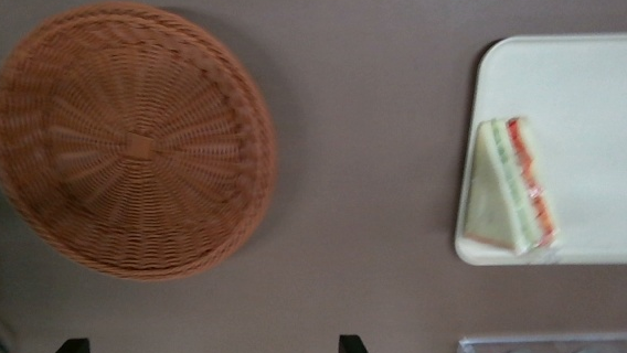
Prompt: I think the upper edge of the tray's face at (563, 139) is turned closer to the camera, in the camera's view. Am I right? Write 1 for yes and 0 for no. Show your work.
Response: Normal (right, down, forward): [0.07, 0.34, -0.94]
Result: 1

